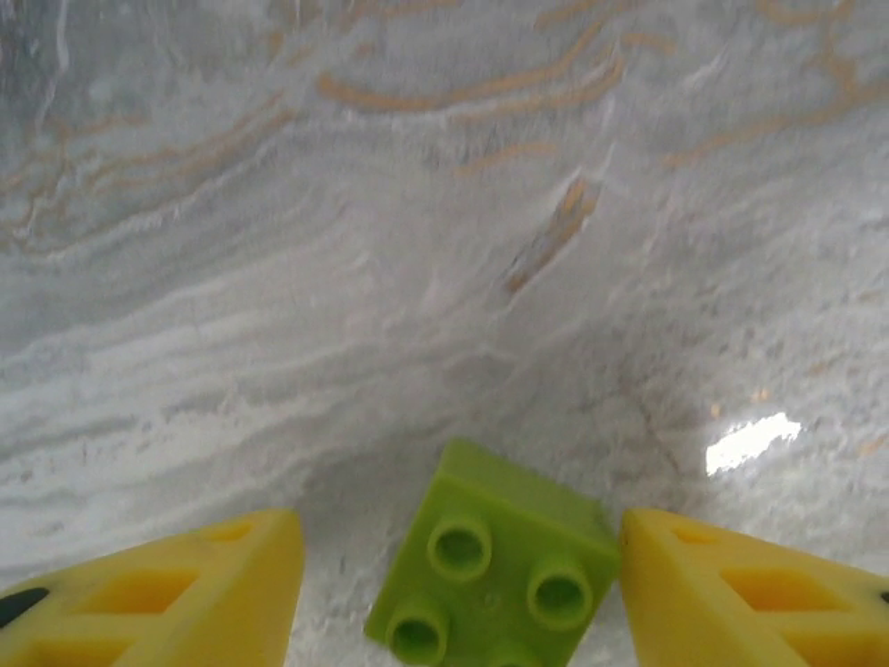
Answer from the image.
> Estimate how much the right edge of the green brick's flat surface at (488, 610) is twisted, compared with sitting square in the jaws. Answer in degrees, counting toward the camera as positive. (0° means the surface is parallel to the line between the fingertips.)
6
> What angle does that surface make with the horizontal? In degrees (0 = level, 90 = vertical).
3°.
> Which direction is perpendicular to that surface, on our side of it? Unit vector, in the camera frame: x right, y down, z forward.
x=-0.13, y=0.07, z=-0.99
